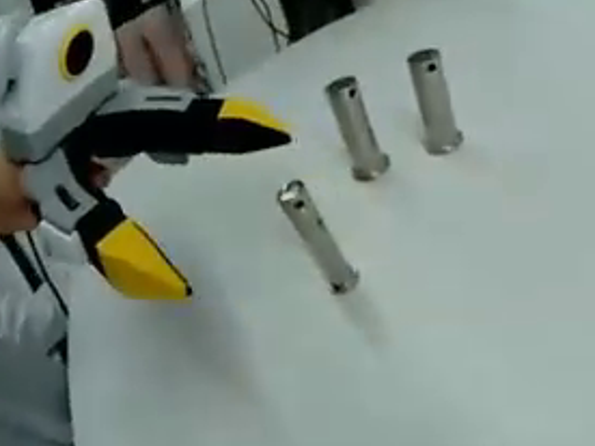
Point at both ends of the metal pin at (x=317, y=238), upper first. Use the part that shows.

(x=285, y=184) and (x=351, y=290)

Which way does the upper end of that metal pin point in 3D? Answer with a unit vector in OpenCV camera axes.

x=-0.47, y=-0.69, z=-0.55

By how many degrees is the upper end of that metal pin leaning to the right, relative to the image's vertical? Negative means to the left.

-32

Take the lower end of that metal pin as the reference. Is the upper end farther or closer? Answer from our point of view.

closer

